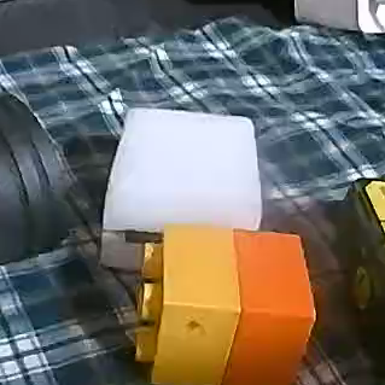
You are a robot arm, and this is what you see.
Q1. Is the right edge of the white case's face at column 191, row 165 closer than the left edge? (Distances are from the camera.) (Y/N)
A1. N

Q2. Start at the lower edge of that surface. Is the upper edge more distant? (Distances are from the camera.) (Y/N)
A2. Y

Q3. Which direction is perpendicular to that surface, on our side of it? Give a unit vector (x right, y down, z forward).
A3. x=0.15, y=-0.80, z=-0.59

